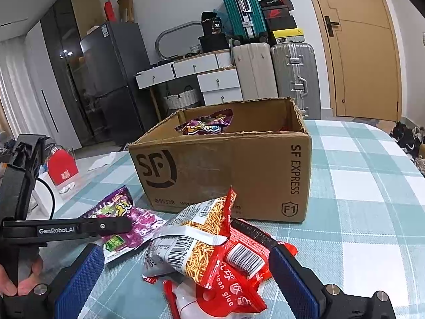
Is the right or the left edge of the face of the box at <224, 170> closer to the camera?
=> right
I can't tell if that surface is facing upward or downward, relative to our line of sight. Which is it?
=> down
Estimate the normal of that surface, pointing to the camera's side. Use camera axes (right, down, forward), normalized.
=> (-0.30, 0.47, -0.83)
